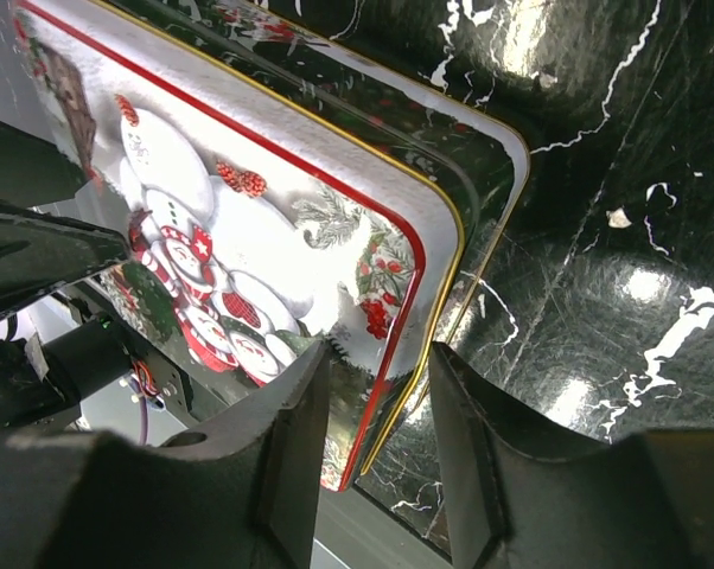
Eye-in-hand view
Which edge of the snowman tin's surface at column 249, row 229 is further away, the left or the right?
Left
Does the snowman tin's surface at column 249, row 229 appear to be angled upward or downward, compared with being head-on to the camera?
Down
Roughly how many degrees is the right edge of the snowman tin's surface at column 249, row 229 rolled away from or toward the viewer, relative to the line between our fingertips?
34 deg toward
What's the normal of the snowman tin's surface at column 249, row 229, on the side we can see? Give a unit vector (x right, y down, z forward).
(-0.59, 0.49, -0.64)
